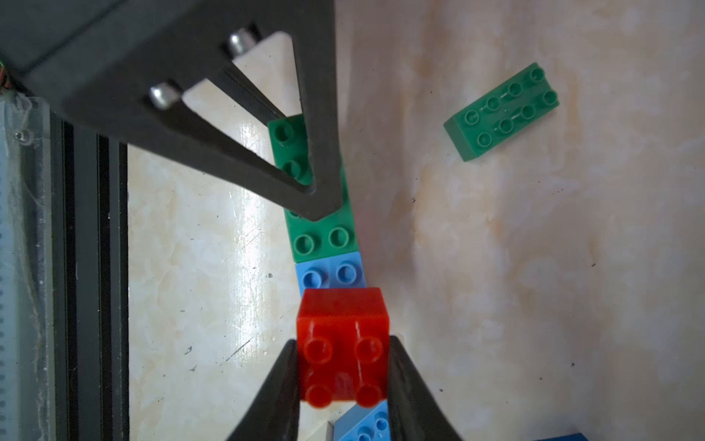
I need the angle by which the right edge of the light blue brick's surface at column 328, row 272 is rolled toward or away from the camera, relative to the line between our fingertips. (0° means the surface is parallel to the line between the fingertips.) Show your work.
Normal (right, down, forward): (0.02, 0.04, -1.00)
Line between the fingertips: (1.00, 0.01, 0.03)
Result: 0 deg

